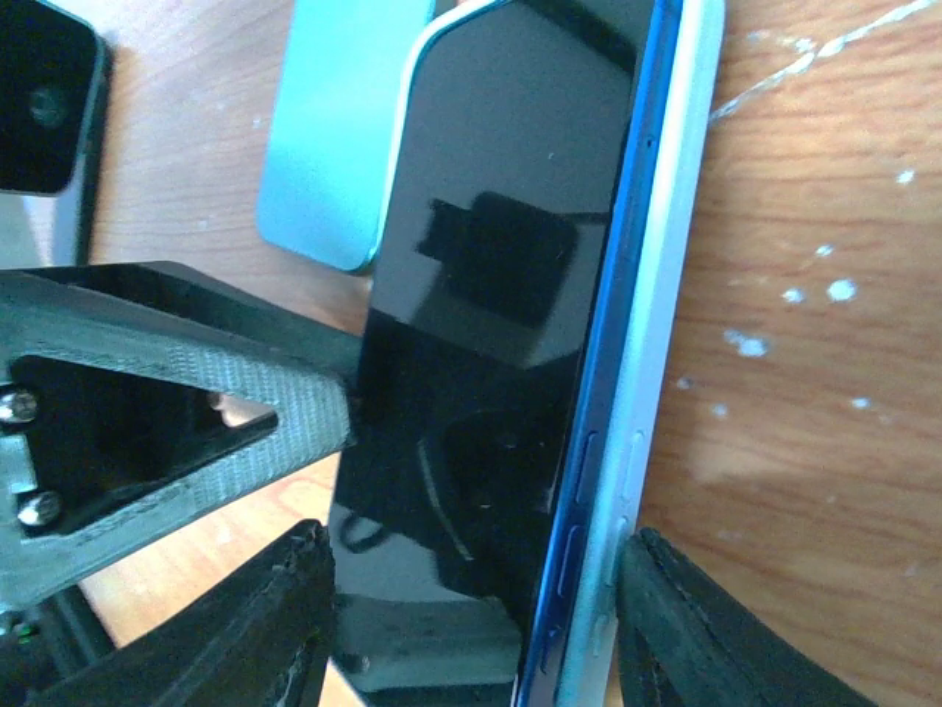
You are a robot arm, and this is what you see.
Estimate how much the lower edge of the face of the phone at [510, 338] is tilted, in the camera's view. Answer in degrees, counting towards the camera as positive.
6
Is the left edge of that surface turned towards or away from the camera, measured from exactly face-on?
away from the camera
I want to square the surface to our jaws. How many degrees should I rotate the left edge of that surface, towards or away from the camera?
turn it 43 degrees towards the camera
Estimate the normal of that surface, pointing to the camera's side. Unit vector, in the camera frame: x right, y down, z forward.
x=-0.70, y=-0.06, z=-0.71
